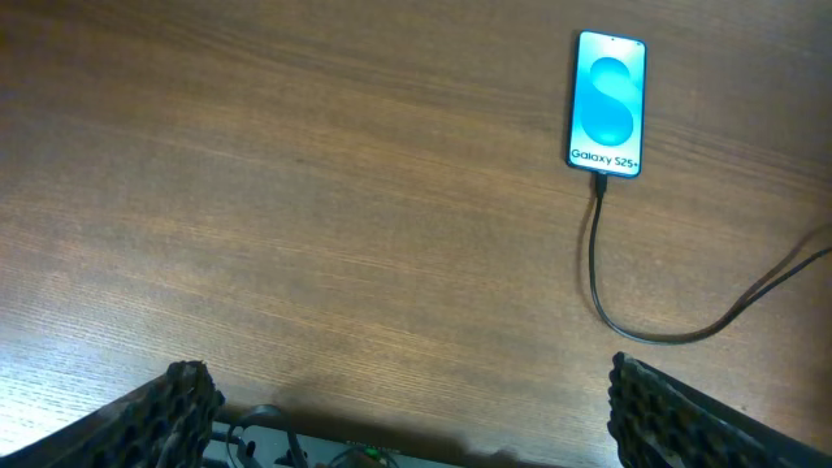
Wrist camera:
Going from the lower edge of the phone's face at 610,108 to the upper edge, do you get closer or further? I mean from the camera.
further

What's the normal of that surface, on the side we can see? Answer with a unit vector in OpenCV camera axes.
x=0.06, y=-0.22, z=-0.97

